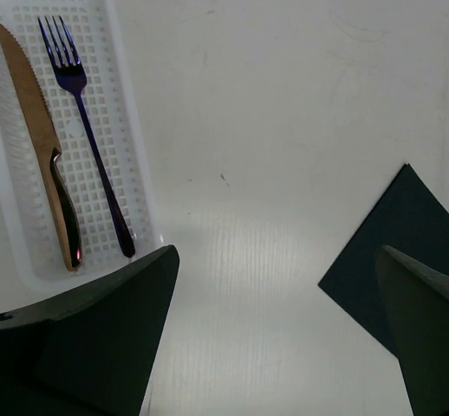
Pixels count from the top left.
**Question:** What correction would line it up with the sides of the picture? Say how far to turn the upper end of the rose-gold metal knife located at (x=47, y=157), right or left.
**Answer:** Turn it right by 16 deg.

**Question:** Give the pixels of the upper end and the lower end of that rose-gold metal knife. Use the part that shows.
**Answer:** (x=9, y=25) and (x=78, y=268)

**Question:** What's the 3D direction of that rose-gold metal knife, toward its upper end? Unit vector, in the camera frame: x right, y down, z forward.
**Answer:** x=-0.25, y=-0.97, z=0.03

